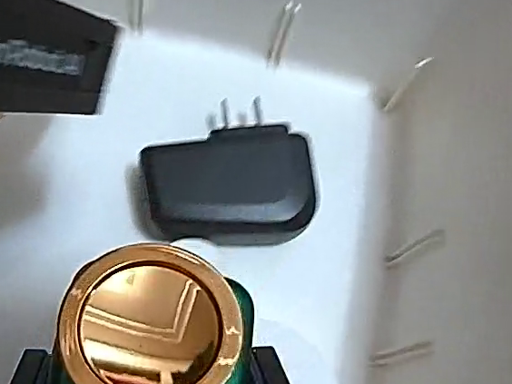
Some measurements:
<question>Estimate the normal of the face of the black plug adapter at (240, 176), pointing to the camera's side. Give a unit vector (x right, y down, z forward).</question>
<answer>(0.17, -0.29, -0.94)</answer>
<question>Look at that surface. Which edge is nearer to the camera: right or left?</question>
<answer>the left edge</answer>
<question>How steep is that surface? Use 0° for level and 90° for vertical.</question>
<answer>7 degrees</answer>
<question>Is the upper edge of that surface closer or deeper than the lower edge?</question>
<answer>deeper</answer>
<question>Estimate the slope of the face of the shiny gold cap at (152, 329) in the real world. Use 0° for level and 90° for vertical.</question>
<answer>1 degree</answer>
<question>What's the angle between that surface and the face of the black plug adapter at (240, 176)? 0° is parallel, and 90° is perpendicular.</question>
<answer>7 degrees</answer>
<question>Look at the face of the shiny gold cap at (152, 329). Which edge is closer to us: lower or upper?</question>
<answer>the lower edge</answer>
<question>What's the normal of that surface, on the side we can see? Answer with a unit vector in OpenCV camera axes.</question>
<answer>(0.19, -0.39, -0.90)</answer>
